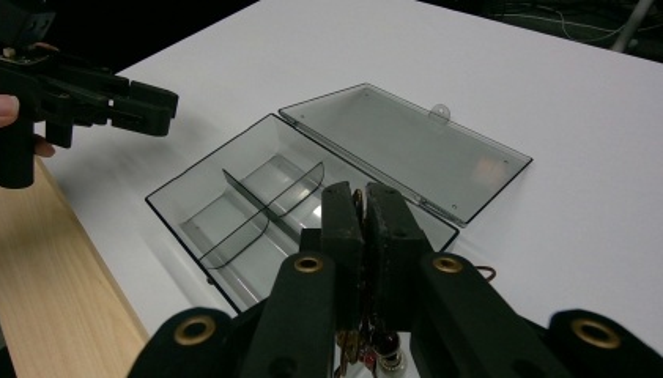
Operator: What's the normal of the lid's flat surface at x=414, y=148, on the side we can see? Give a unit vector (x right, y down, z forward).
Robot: x=-0.10, y=-0.62, z=-0.78
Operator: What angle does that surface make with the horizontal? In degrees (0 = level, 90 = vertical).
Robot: 0 degrees.
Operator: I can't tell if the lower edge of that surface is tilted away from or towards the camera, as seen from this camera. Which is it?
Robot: Towards.
